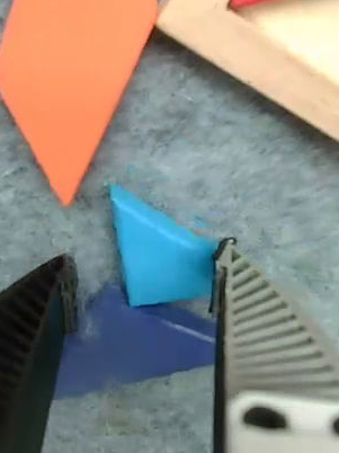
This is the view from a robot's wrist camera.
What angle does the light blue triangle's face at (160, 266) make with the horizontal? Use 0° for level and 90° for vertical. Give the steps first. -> Normal (right, down, forward): [0.08, 0.51, -0.86]
Up: [0.09, 0.57, -0.82]
Result: 4 degrees
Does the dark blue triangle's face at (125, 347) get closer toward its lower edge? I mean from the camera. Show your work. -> Normal (right, down, forward): [0.05, 0.54, -0.84]
Result: no
